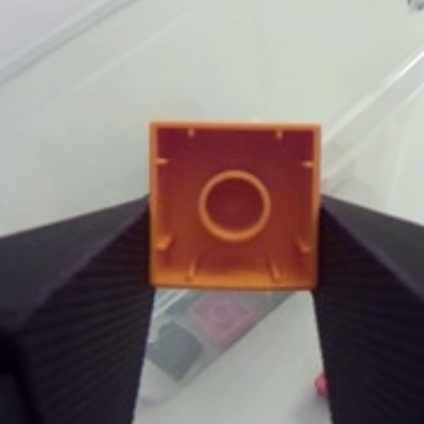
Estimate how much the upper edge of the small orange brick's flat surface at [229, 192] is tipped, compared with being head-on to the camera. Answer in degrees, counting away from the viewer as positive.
-6
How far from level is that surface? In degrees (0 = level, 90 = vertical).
41°
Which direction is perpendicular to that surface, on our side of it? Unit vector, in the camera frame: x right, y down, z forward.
x=-0.03, y=0.13, z=-0.99
